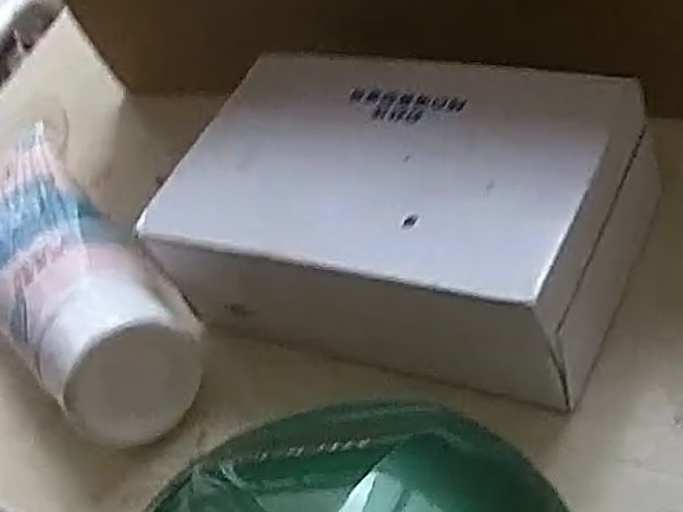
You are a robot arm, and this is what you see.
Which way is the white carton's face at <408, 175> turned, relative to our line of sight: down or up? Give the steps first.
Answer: Normal (right, down, forward): x=-0.34, y=-0.63, z=-0.70
Result: up
